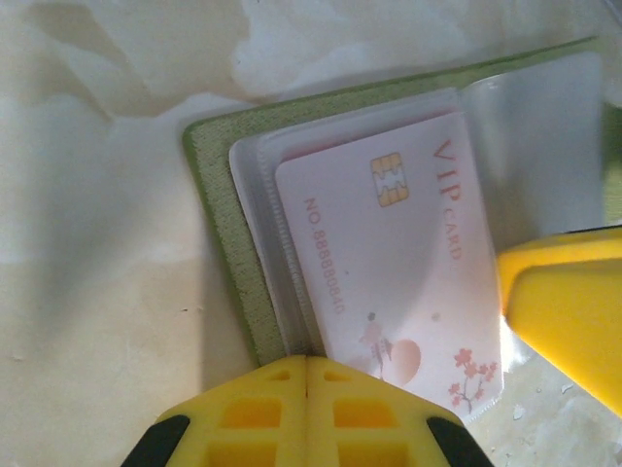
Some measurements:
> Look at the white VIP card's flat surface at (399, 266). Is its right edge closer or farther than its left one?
farther
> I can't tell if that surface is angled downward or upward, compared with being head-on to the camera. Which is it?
down
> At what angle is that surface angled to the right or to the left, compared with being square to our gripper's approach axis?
right by 27 degrees
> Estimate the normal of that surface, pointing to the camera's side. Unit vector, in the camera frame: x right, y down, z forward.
x=0.44, y=0.09, z=-0.89
